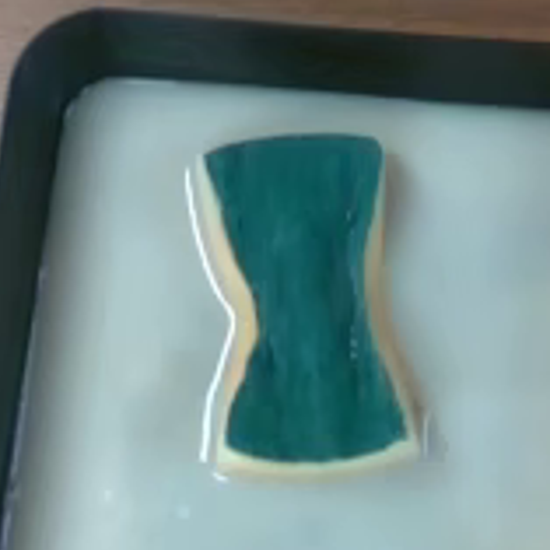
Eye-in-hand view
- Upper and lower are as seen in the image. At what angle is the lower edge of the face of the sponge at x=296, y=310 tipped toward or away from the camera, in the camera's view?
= 5° toward the camera
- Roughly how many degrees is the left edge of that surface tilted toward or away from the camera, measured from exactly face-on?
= 2° away from the camera
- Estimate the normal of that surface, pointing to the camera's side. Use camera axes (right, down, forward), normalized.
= [-0.05, -0.11, -0.99]
